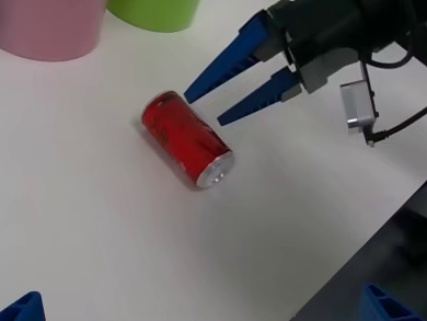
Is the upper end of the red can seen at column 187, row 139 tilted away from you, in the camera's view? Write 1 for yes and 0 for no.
1
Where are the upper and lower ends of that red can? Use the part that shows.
column 152, row 100 and column 222, row 178
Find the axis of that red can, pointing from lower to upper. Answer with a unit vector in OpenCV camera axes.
x=-0.62, y=-0.69, z=0.36
